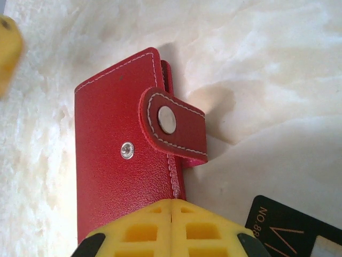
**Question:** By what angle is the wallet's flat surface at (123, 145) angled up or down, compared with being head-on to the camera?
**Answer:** Up by 6 deg.

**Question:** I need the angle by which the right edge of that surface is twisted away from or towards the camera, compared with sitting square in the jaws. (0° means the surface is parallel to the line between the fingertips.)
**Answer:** Towards by 35 deg.

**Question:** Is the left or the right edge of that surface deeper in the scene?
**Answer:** Left.

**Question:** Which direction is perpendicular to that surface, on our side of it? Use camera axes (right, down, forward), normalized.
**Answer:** (-0.57, -0.14, -0.81)

